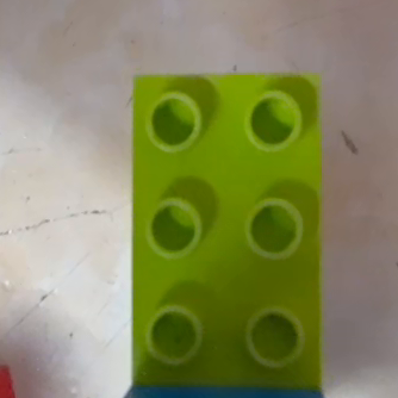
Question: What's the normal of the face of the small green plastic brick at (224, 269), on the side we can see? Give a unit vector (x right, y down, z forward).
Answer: (-0.02, 0.03, -1.00)

